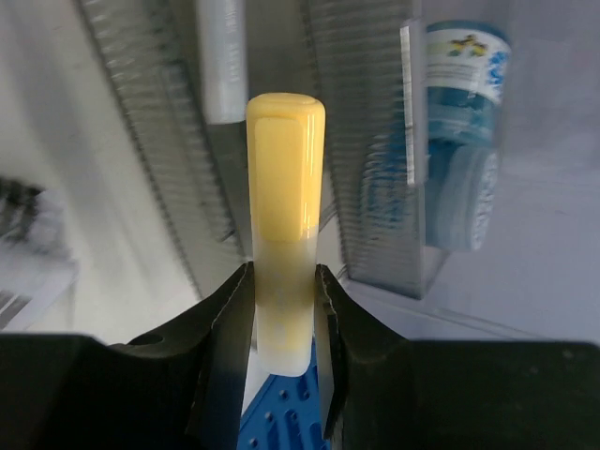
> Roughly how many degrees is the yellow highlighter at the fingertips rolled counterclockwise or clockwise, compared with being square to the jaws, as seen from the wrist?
0 deg.
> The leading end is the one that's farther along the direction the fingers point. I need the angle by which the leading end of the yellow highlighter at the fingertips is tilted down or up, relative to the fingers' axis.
Up by 68 deg.
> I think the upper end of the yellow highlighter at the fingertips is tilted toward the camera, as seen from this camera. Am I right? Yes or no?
Yes.
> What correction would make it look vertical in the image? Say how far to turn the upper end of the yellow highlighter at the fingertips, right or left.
Turn it right by 1 deg.
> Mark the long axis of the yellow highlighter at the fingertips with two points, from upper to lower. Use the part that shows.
(283, 93) and (287, 375)
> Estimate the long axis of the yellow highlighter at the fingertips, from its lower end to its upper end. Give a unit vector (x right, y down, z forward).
[0.01, -0.88, -0.47]
